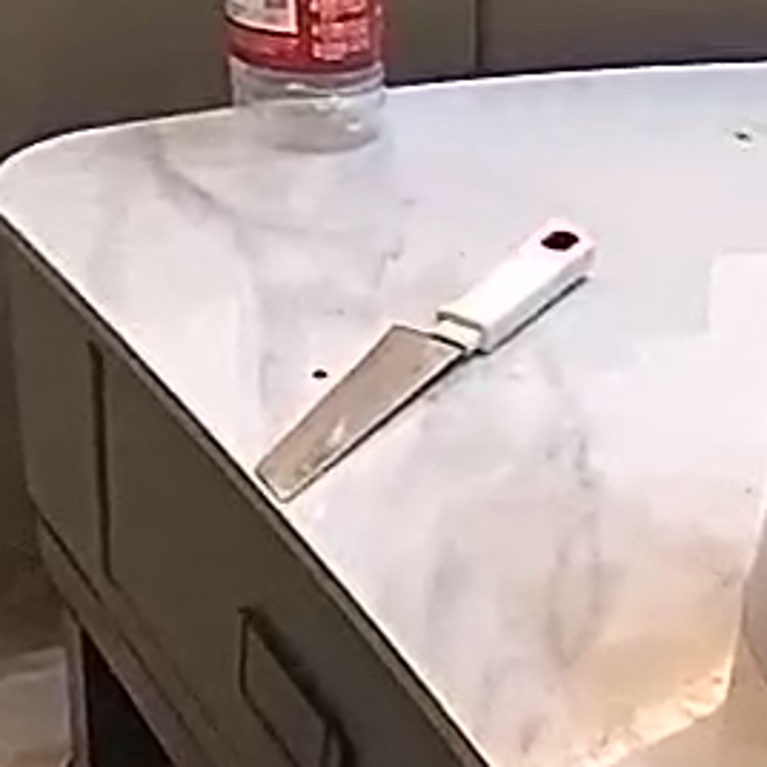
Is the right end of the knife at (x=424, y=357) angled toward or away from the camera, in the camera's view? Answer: away from the camera
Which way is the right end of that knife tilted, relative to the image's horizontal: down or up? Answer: up
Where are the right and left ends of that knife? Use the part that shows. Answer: (x=588, y=236) and (x=259, y=479)
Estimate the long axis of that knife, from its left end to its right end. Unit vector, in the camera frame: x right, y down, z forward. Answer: [0.58, -0.43, 0.69]
